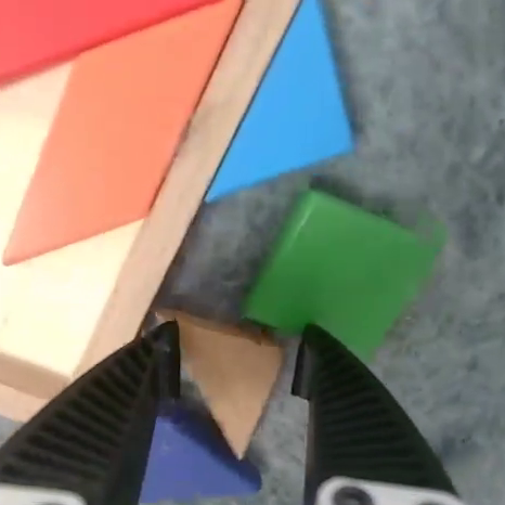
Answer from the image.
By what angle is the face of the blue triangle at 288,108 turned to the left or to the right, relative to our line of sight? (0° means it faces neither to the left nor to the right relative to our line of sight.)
9 deg to the right.
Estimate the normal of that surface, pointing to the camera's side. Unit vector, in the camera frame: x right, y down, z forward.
x=0.09, y=0.28, z=-0.96
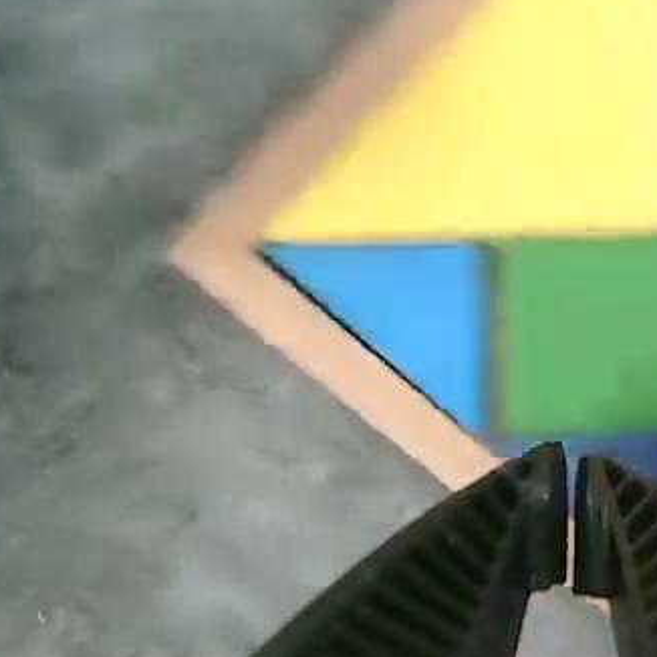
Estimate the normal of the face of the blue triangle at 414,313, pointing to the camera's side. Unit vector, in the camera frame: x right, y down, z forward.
x=-0.21, y=0.19, z=-0.96
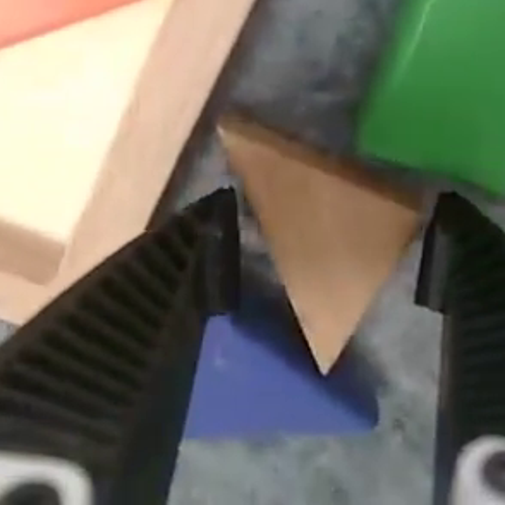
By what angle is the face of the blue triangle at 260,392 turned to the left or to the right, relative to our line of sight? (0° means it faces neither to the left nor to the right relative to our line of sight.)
7 deg to the left.
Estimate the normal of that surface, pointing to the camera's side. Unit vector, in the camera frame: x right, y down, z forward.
x=-0.10, y=0.59, z=-0.80
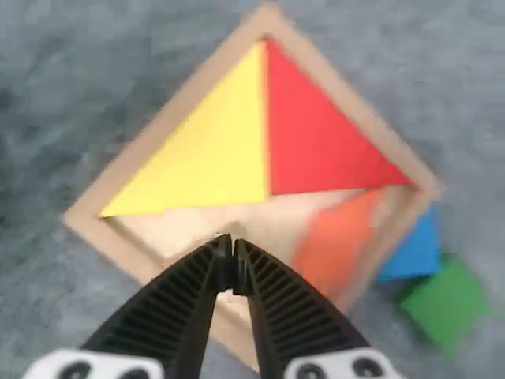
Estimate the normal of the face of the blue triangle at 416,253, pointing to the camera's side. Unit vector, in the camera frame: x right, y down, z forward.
x=0.15, y=-0.02, z=-0.99
